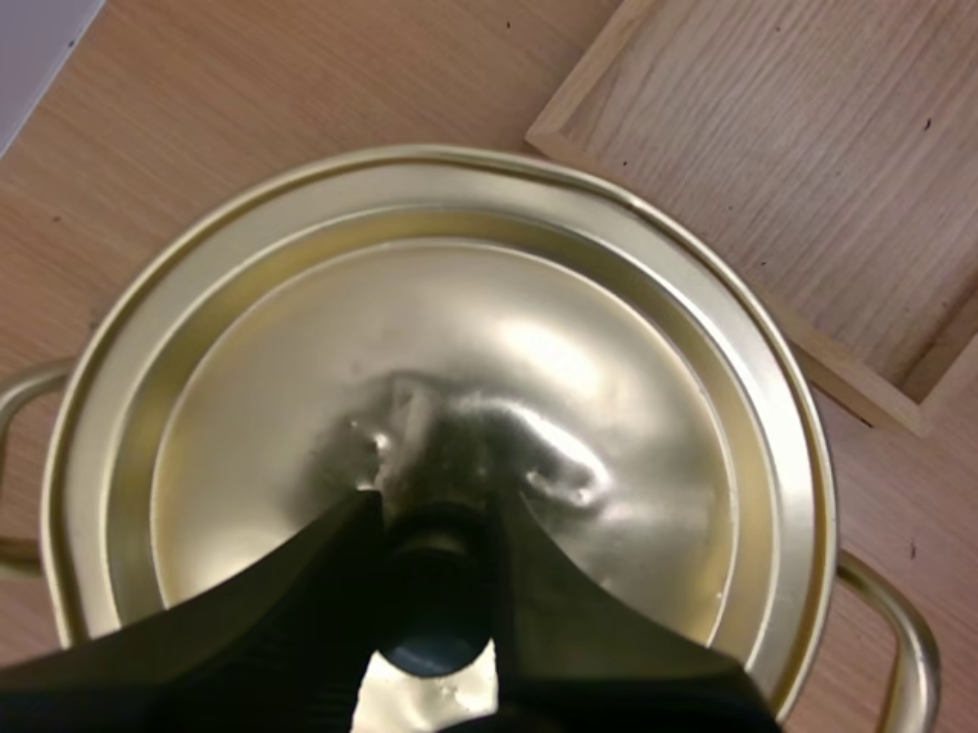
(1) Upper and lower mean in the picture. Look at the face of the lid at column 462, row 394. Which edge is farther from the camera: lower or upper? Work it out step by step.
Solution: Normal (right, down, forward): [-0.03, 0.10, -0.99]
Result: Lower
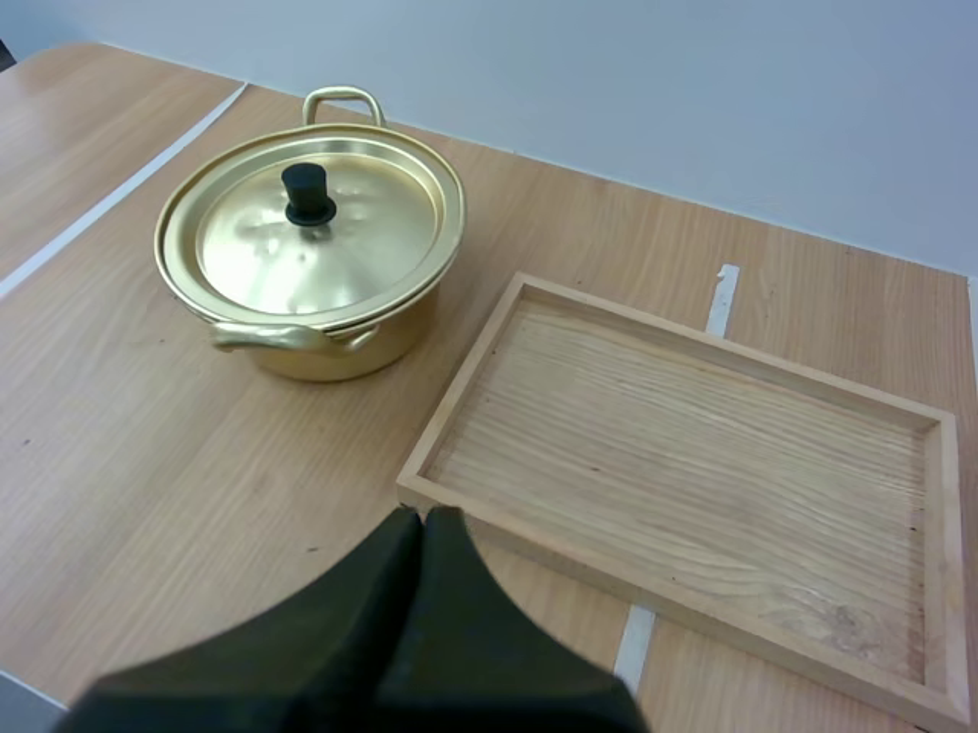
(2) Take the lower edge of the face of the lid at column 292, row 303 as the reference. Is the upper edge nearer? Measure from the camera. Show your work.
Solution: Normal (right, down, forward): [-0.01, -0.57, -0.82]
Result: No
